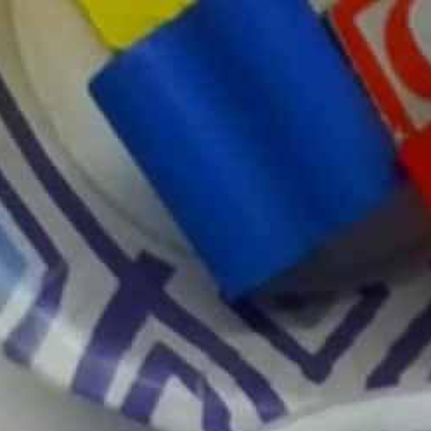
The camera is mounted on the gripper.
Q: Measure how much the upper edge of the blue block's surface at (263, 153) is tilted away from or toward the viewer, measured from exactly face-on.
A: Away from the viewer by 4°.
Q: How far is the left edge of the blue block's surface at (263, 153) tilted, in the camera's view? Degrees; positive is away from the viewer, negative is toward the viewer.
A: -5
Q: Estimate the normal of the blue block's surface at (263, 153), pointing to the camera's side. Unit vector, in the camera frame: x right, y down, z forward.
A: (0.05, -0.02, -1.00)
